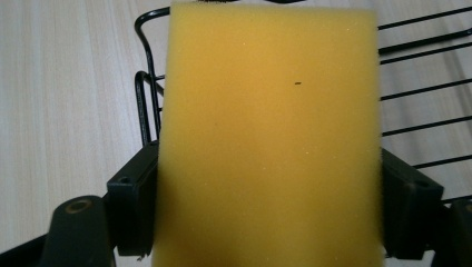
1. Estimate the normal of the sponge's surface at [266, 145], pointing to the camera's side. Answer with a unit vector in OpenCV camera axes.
x=0.01, y=-0.05, z=-1.00
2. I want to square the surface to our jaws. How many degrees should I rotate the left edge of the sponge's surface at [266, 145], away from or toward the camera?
0°.
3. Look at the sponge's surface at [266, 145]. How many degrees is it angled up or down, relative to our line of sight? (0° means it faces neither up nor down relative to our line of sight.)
0°.
